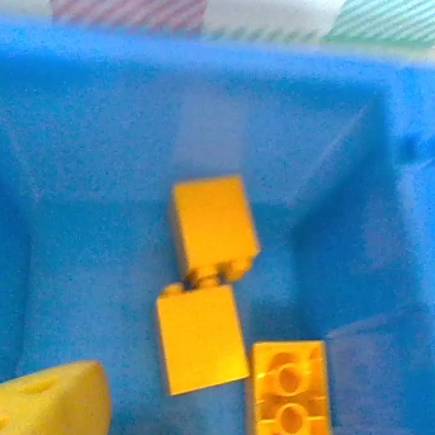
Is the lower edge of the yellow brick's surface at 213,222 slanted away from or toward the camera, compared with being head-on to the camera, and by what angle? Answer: 18° toward.
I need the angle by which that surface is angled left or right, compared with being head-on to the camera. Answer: 8° right.
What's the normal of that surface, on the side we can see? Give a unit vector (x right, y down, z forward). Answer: (0.15, -0.31, -0.94)
